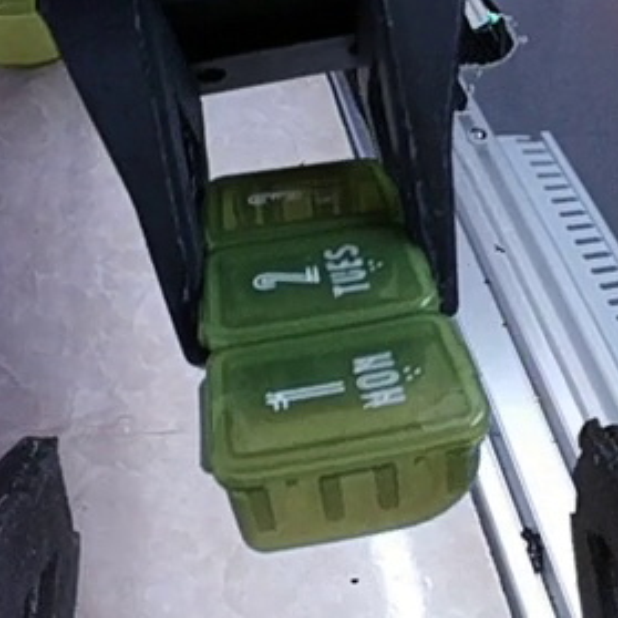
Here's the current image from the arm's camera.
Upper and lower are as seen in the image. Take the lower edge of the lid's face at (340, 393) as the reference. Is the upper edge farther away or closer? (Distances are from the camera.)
farther away

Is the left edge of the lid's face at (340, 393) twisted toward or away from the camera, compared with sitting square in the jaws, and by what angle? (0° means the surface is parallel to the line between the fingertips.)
6 degrees away from the camera

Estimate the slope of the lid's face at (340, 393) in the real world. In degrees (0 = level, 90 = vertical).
18 degrees

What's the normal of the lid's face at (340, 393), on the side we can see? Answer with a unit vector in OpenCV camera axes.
[-0.12, -0.75, -0.64]

